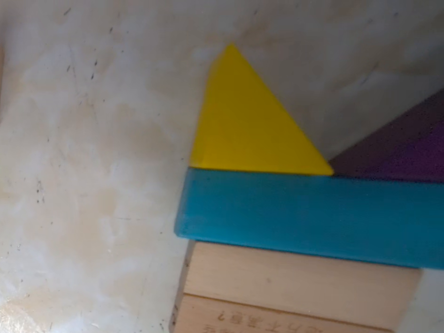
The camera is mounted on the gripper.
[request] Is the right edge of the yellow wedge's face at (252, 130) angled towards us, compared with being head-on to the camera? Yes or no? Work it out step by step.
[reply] Normal (right, down, forward): x=0.20, y=0.04, z=-0.98
Result: No.
